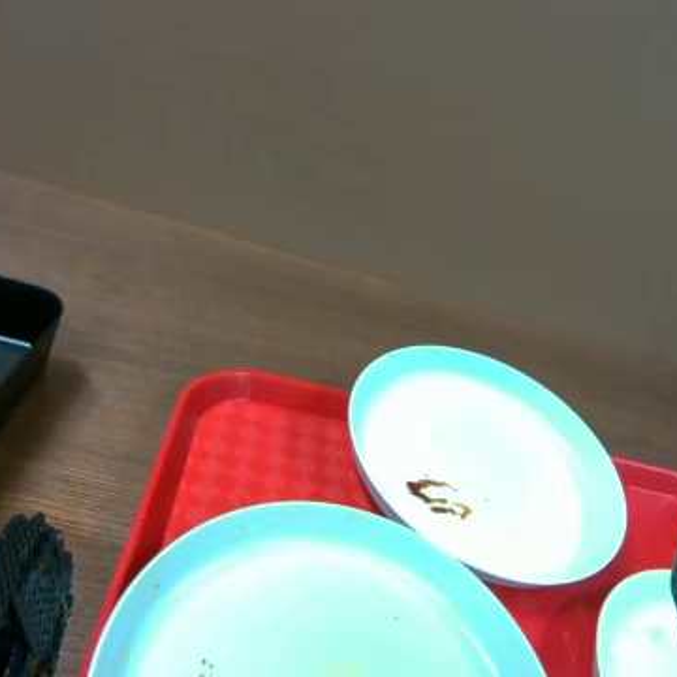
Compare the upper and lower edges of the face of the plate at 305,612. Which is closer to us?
the lower edge
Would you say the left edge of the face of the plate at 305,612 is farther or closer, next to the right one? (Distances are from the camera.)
closer
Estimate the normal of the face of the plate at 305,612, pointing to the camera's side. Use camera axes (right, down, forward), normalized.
(0.30, -0.81, -0.50)
